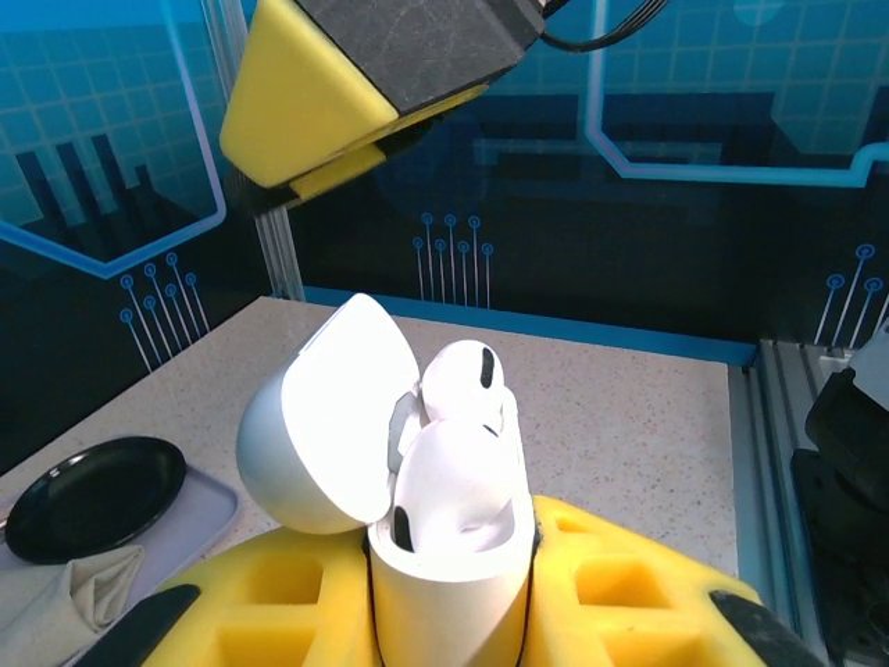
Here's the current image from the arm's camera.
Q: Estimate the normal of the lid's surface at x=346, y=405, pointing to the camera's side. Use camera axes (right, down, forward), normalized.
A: x=0.78, y=-0.40, z=-0.48
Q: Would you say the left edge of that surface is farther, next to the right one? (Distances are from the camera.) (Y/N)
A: N
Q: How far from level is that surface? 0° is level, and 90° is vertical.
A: 58 deg.
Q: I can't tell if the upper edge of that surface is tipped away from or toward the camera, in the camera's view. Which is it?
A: Away from the camera.
